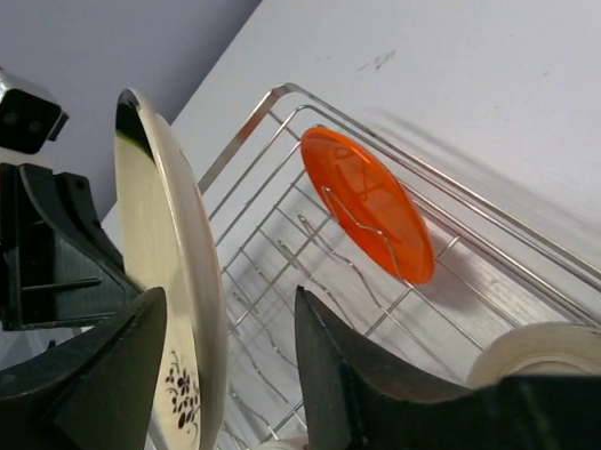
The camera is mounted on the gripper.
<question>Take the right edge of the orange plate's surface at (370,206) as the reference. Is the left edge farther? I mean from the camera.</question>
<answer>yes</answer>
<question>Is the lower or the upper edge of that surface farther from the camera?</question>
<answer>lower</answer>
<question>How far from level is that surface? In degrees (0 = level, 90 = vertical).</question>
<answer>70 degrees</answer>
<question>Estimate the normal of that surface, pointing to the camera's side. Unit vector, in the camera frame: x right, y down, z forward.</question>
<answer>x=-0.76, y=0.62, z=-0.22</answer>
